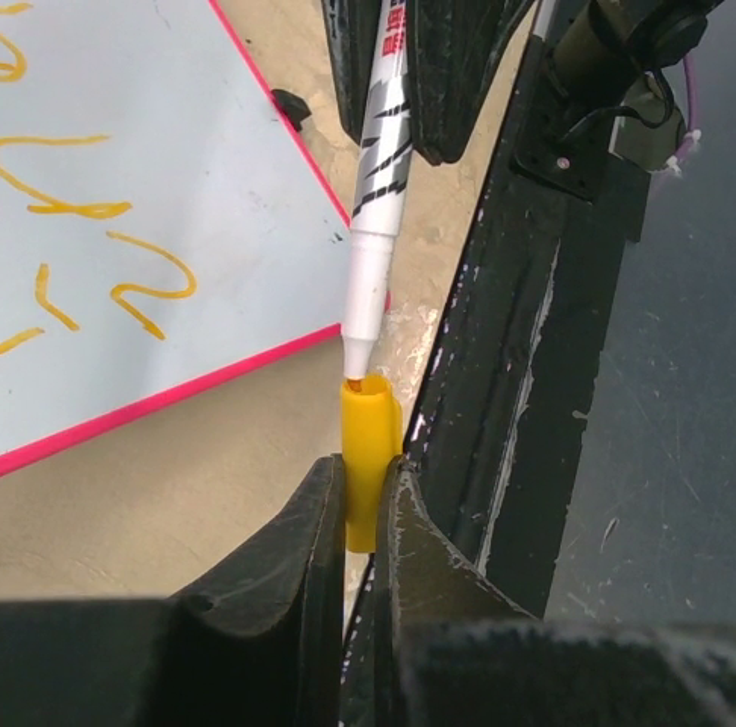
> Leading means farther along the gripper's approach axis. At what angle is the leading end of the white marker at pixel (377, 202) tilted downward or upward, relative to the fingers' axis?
56 degrees up
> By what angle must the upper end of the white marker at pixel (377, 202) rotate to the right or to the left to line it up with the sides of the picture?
turn it 7 degrees left
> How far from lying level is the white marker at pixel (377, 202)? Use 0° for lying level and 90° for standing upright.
30 degrees
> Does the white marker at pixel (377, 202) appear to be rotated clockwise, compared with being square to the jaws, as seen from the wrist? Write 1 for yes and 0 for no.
1
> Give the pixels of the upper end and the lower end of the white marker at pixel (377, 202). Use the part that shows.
(400, 0) and (356, 381)
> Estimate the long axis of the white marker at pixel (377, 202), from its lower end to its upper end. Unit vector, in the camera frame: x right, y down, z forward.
[0.11, -0.97, -0.23]
